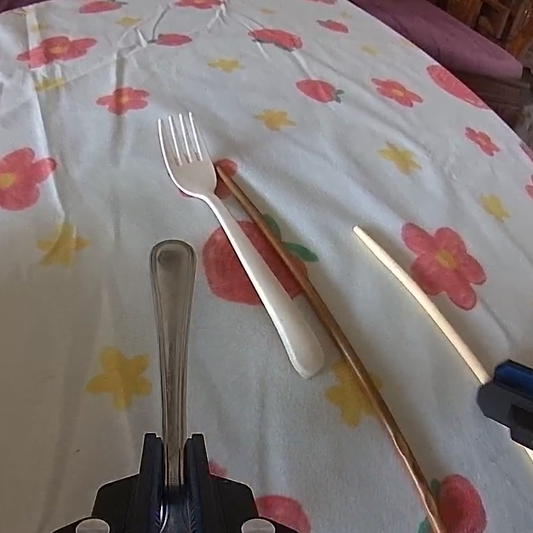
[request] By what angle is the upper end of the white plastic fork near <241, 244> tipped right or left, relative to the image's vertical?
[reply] 32 degrees left
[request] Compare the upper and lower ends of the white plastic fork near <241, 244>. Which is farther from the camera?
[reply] Upper
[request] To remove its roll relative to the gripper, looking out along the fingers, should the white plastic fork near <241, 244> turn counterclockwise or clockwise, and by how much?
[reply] Turn it 29 degrees clockwise
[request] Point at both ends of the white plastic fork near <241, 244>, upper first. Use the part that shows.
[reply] <157, 121> and <317, 373>
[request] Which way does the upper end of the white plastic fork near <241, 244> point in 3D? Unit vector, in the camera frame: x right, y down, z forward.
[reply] [-0.47, -0.74, 0.48]
